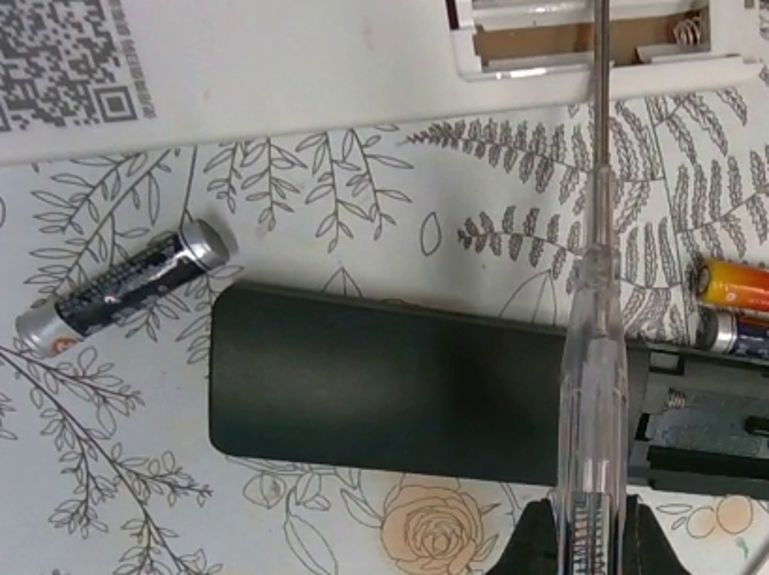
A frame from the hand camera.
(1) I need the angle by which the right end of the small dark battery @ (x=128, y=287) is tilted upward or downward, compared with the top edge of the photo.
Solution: 29 degrees upward.
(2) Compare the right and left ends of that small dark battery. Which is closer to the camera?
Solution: The right end.
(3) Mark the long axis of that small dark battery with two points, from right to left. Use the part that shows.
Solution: (x=220, y=237) and (x=25, y=343)
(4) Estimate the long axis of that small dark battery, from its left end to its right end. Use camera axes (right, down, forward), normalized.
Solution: (0.86, -0.50, -0.13)
